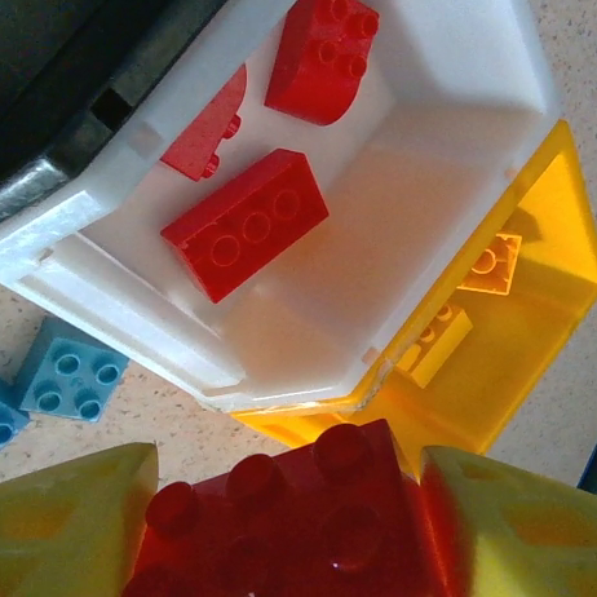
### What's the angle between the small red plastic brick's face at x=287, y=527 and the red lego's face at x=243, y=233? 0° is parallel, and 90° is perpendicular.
81°

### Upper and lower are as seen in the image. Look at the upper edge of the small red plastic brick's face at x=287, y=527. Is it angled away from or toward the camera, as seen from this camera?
Away

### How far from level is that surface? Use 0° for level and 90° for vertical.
87°

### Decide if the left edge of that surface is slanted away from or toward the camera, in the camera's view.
Away

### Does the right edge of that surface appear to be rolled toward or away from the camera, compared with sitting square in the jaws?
Toward

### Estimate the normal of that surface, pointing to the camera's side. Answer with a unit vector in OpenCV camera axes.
[-0.21, -0.77, -0.60]

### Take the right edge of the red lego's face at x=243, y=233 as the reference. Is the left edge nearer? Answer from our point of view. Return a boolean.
True

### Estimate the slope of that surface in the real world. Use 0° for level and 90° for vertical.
6°

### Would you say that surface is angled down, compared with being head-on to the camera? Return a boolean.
True

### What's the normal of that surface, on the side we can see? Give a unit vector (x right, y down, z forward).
[0.50, 0.28, -0.81]

